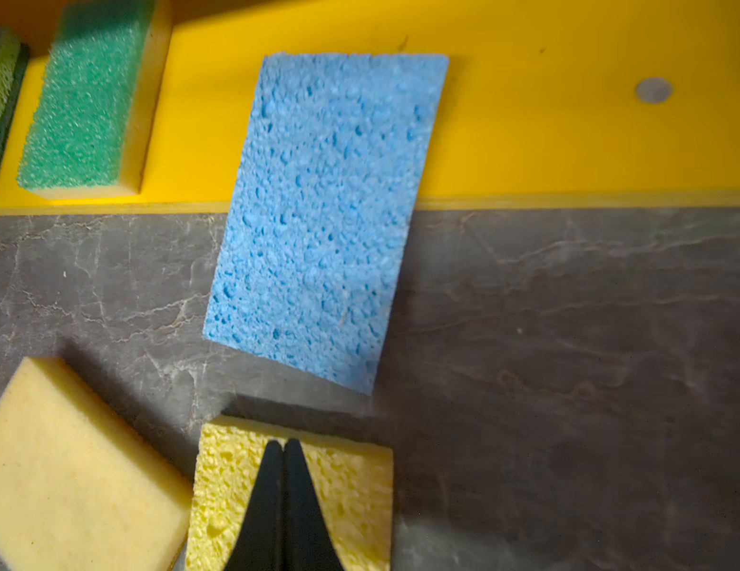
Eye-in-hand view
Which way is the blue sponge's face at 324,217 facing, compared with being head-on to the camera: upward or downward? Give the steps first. Normal (right, down, forward): [-0.04, -0.08, -1.00]
Result: upward
